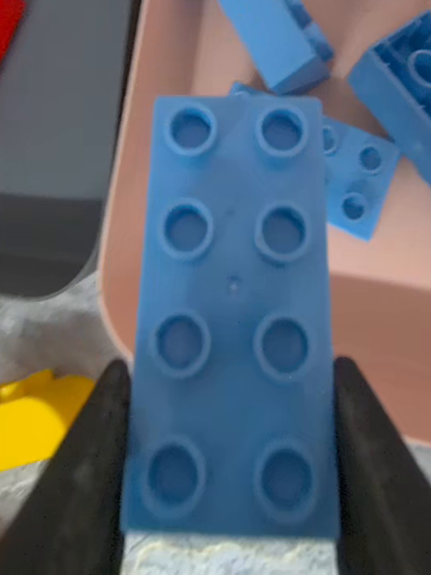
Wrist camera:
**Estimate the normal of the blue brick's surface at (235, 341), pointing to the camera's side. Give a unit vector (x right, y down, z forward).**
(-0.03, 0.00, -1.00)

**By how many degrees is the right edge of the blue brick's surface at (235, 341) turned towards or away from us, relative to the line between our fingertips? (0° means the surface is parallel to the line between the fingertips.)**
towards by 1 degree

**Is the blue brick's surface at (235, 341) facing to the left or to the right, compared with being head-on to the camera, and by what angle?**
0 degrees

